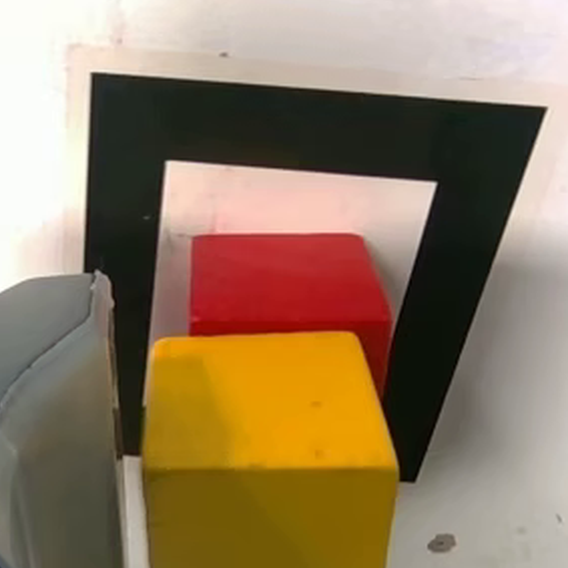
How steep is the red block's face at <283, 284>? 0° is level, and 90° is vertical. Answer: 88 degrees
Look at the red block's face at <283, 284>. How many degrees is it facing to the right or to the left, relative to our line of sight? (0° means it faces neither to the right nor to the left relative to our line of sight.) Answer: 6 degrees to the right
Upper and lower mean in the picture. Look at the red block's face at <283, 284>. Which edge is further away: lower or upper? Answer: the upper edge
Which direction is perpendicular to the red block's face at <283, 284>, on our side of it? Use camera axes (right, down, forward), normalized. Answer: [0.05, -0.87, -0.49]
